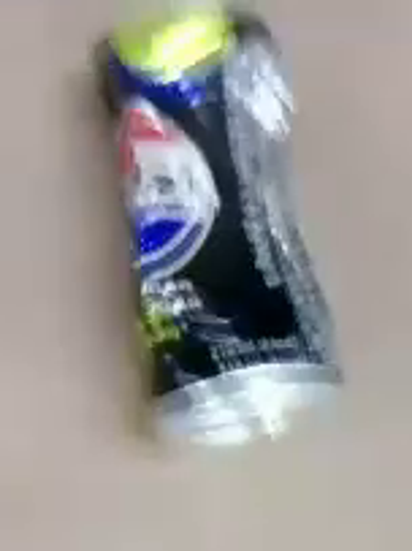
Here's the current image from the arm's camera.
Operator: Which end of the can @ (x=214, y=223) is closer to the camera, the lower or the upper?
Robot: Lower
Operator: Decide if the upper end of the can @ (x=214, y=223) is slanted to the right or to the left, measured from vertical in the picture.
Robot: Left
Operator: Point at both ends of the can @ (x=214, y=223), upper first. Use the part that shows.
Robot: (x=181, y=4) and (x=249, y=443)
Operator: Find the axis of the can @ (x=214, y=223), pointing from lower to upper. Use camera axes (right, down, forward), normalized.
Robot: x=-0.15, y=-0.94, z=0.29
